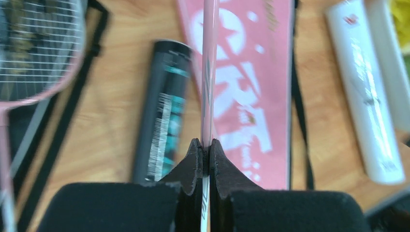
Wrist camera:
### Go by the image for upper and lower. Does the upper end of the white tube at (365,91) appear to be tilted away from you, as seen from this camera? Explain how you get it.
Ends: upper (342,1); lower (387,184)
Axis, lower to upper (right, down, forward): x=-0.32, y=-0.94, z=-0.09
Result: No.

